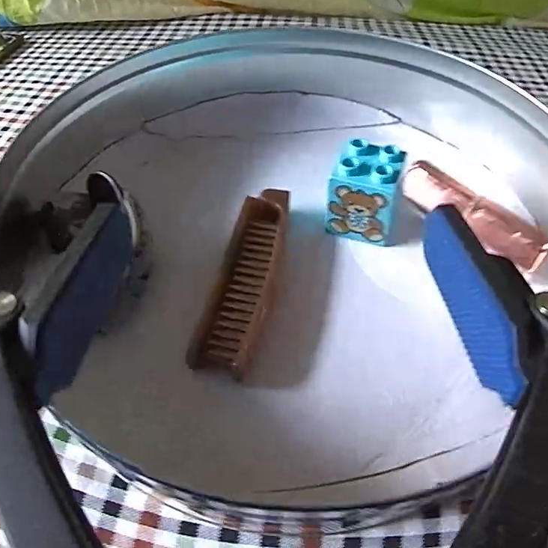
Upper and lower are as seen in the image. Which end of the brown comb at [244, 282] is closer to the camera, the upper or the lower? Lower.
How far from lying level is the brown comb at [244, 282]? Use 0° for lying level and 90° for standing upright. 1°.
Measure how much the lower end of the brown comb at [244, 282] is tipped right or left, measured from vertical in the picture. 17° left.
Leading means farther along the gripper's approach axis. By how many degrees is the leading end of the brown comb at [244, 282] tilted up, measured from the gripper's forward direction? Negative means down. 16
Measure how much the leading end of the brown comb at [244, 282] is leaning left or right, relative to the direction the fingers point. 12° right.
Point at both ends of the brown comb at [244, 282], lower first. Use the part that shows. [215, 376] and [273, 187]
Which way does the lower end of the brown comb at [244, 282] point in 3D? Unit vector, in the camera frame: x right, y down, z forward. x=-0.20, y=0.79, z=-0.58
